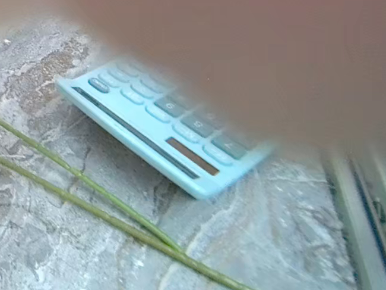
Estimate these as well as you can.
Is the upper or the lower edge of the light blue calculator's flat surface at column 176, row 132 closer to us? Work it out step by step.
Normal (right, down, forward): (0.43, -0.66, -0.61)
Result: Lower

